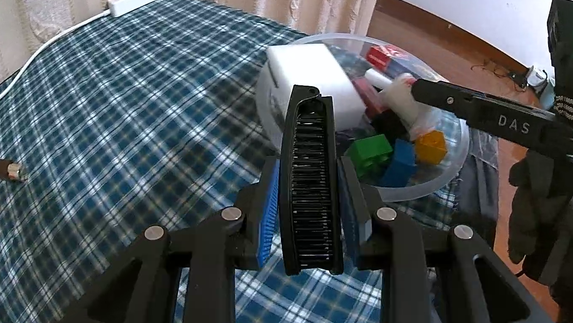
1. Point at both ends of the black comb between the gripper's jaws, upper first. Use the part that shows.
[308, 84] and [310, 275]
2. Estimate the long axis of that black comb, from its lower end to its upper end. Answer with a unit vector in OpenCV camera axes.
x=0.04, y=-0.88, z=0.47
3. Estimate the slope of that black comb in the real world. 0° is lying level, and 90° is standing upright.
4 deg
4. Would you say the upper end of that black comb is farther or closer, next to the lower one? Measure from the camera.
farther
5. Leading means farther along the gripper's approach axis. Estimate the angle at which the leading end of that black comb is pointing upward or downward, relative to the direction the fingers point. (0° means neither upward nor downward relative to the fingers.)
32 deg upward
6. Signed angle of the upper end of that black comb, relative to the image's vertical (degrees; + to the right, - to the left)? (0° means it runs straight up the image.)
0
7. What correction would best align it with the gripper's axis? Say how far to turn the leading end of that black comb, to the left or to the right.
0 deg
